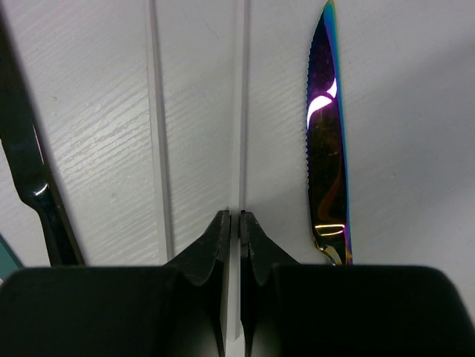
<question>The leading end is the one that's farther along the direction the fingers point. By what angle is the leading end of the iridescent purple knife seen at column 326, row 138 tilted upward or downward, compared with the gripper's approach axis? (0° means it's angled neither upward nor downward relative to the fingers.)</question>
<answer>49° up</answer>
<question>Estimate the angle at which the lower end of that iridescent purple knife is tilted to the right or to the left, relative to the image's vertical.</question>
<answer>1° right</answer>
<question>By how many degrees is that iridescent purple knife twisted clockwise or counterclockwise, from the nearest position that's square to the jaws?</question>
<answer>4° CCW</answer>
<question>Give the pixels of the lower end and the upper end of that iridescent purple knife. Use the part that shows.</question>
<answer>column 328, row 264 and column 322, row 1</answer>
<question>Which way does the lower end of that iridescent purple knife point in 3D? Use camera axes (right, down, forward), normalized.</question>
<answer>[0.06, 0.99, 0.14]</answer>
